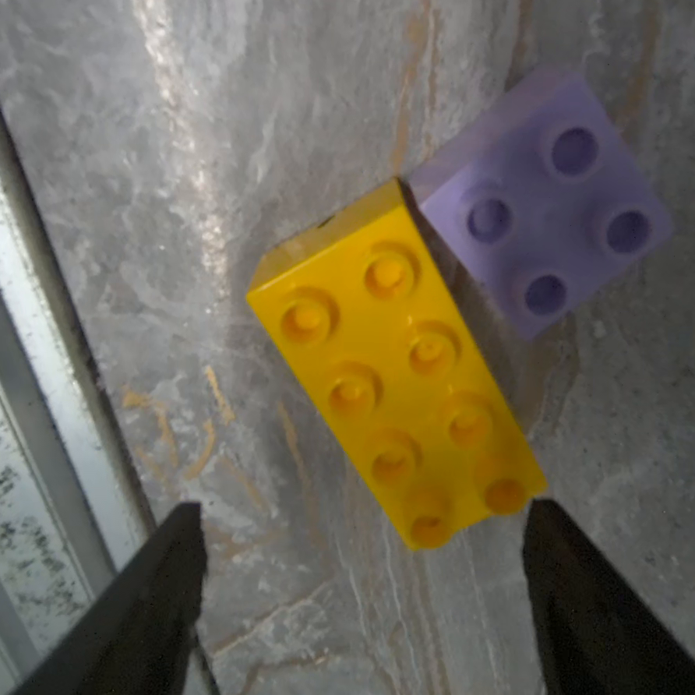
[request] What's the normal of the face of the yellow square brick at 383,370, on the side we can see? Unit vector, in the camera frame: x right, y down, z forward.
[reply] [0.02, 0.49, -0.87]
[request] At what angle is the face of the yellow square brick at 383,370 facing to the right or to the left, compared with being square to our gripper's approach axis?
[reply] 4° right.
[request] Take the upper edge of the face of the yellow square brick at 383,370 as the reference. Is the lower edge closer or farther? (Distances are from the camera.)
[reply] Farther.
